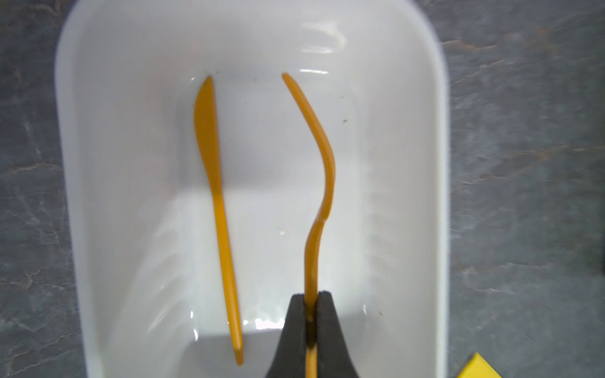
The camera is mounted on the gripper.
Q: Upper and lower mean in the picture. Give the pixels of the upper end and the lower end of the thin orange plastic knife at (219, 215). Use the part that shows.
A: (199, 75) and (241, 364)
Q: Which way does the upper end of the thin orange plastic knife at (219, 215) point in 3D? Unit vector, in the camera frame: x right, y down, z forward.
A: (-0.12, -0.99, -0.09)
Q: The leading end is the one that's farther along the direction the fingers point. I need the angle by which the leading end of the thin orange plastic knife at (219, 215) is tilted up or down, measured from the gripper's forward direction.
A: up by 68°
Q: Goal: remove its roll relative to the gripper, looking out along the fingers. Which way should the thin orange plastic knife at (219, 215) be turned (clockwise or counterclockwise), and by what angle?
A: turn it clockwise by 7°
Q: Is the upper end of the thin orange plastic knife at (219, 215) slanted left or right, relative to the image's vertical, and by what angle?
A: left by 8°
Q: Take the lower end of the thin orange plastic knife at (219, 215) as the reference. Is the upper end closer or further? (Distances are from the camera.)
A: closer
